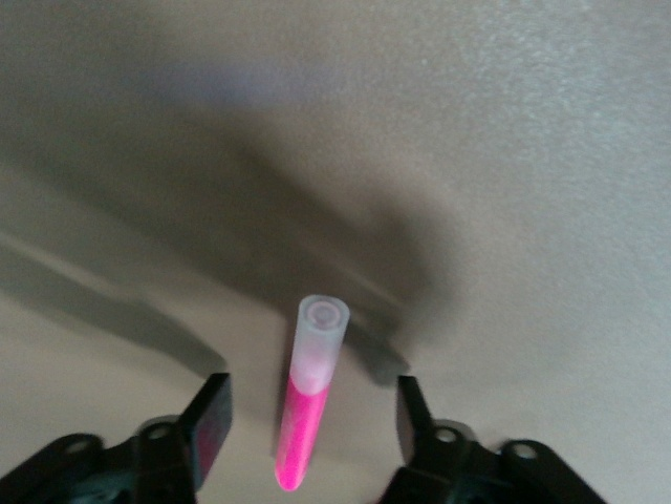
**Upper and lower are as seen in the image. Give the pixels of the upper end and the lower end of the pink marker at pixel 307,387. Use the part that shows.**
326,296 and 286,490

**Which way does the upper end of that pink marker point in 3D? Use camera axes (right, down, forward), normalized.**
x=0.16, y=-0.77, z=-0.62

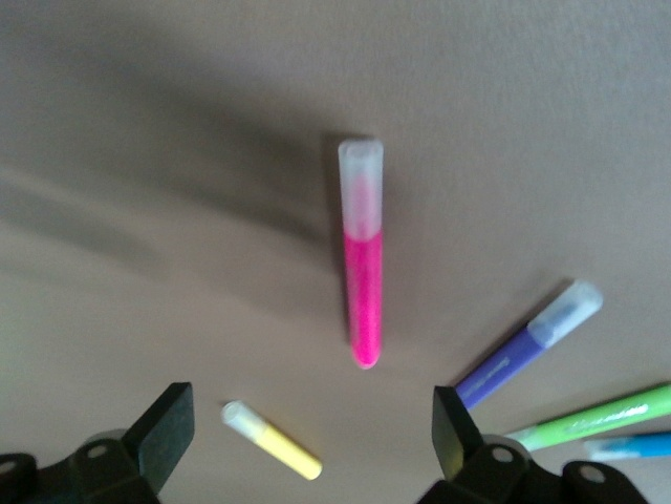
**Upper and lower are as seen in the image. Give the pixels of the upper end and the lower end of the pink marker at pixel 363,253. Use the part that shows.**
358,139 and 367,368

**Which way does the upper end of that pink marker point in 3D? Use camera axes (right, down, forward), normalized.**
x=-0.07, y=-0.74, z=-0.67

